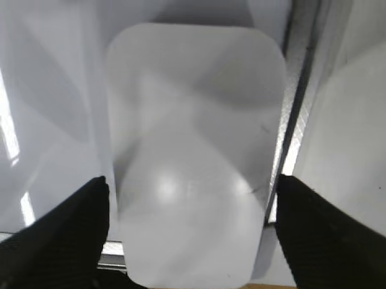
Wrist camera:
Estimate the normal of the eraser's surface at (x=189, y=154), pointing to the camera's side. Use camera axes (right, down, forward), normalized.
x=-0.01, y=0.52, z=-0.85

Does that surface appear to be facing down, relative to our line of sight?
yes

